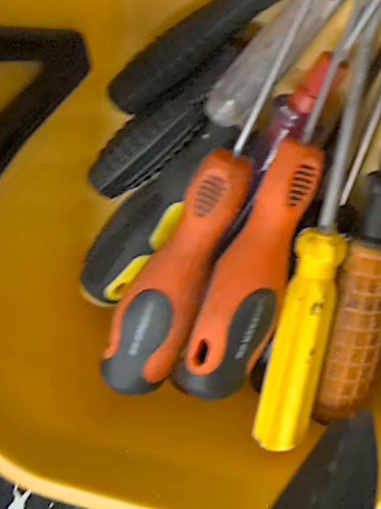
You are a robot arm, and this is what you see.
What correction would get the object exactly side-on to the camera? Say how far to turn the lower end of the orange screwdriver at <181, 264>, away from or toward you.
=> Turn it 16 deg toward me
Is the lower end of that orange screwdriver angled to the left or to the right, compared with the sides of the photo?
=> Left
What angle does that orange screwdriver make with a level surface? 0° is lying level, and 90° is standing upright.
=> 11 deg
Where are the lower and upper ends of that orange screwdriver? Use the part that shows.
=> <122, 392> and <233, 152>
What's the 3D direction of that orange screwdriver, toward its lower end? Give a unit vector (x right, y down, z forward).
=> x=-0.37, y=0.89, z=0.25
